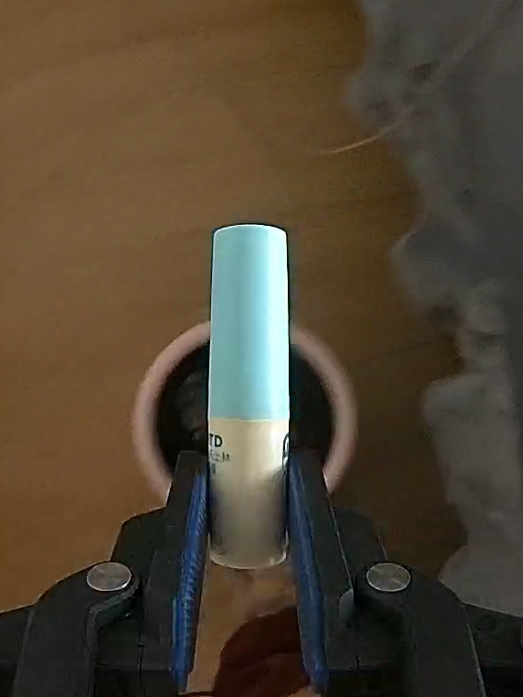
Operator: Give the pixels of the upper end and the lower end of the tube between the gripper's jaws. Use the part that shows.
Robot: (x=250, y=224) and (x=248, y=570)
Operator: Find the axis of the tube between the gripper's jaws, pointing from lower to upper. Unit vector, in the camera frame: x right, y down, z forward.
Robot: x=0.00, y=-1.00, z=0.07
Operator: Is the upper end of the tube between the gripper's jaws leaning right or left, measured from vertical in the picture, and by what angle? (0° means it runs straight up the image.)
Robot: 0°
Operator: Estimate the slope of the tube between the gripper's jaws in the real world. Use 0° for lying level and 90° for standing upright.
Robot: 1°
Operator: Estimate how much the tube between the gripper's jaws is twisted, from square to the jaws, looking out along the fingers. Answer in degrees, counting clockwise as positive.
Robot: 0
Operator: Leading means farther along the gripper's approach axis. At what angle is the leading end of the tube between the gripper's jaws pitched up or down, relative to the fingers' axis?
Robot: up by 68°
